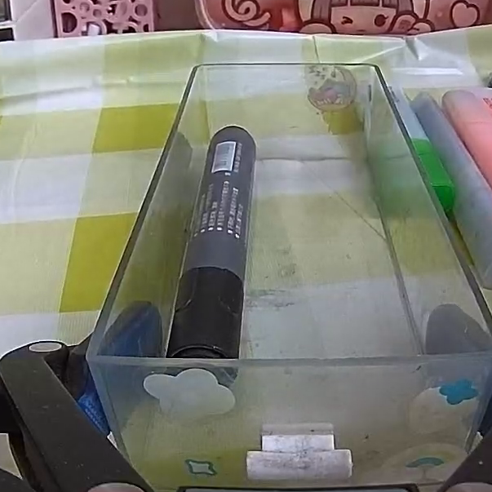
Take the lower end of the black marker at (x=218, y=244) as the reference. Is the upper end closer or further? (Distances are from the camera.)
further

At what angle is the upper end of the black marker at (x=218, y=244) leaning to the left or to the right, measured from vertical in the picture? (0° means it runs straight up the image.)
to the right by 7°

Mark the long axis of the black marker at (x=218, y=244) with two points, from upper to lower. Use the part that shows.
(x=234, y=125) and (x=204, y=362)

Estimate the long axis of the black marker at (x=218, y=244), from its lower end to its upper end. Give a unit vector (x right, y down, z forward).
x=0.03, y=-0.53, z=0.85

